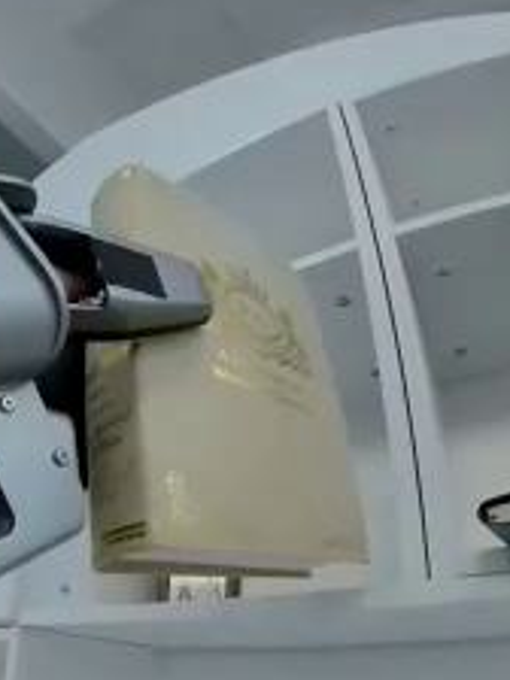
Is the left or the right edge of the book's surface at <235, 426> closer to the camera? the left edge
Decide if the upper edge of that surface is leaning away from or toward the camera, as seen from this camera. away from the camera
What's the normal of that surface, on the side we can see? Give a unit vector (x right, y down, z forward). [0.73, -0.45, -0.52]
